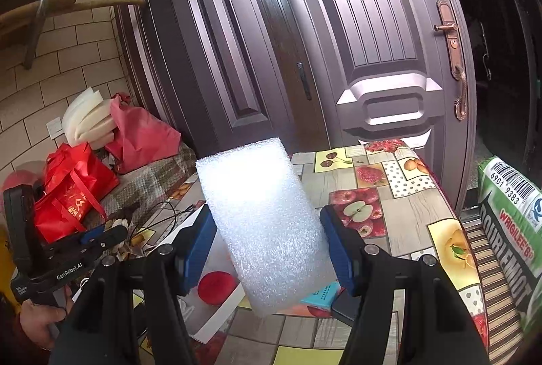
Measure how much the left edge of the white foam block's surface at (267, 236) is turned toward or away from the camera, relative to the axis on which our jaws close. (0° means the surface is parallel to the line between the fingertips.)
4° toward.

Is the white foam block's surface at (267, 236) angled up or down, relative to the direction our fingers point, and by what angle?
41° up.

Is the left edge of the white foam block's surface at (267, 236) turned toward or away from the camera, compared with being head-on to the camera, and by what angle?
3° toward.

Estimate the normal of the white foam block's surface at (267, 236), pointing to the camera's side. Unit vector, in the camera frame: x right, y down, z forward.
(0.08, -0.31, -0.95)

